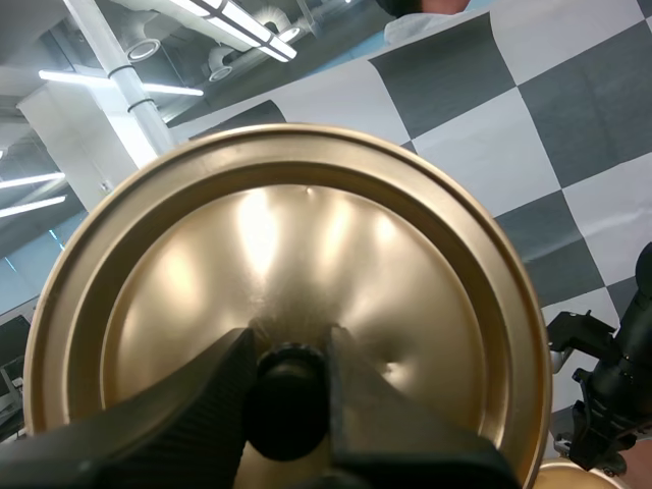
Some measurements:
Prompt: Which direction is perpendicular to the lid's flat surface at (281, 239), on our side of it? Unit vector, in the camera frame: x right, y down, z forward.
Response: x=-0.04, y=-0.07, z=-1.00

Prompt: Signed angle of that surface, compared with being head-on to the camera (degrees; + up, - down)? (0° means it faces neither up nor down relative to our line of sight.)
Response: 4

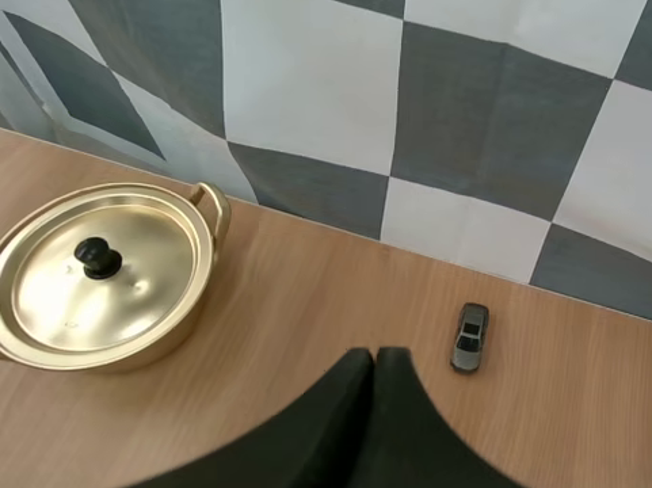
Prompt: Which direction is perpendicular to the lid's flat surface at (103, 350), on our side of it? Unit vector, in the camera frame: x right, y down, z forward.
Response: x=-0.10, y=-0.53, z=-0.84

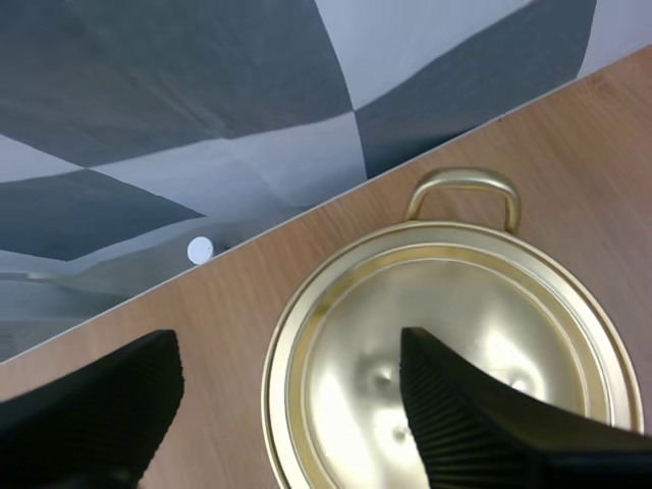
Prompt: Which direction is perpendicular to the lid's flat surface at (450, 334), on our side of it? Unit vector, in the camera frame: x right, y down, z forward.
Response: x=-0.23, y=-0.24, z=-0.94

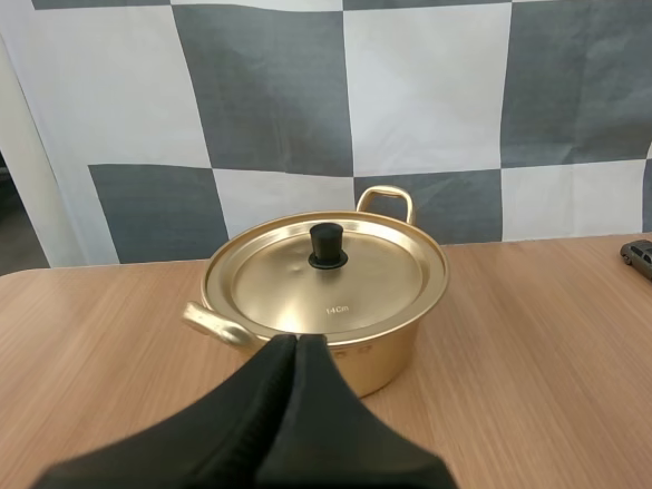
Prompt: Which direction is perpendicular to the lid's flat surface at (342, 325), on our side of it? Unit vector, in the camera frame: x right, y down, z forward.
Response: x=-0.09, y=-0.88, z=-0.47

